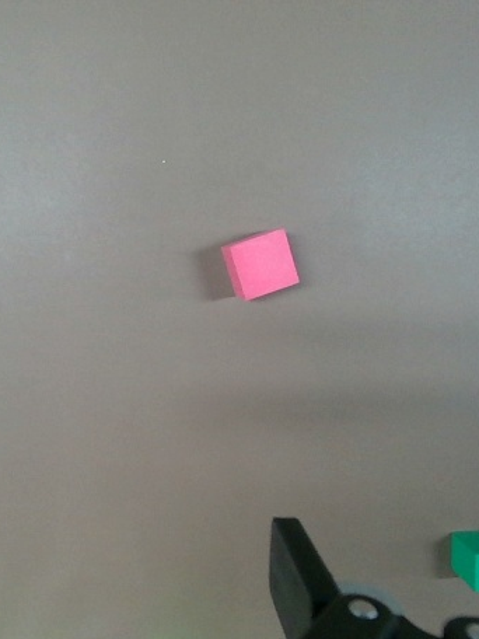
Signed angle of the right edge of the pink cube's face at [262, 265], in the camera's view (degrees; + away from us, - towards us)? 11
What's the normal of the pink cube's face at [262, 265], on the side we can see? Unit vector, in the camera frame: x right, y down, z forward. [0.14, 0.12, -0.98]
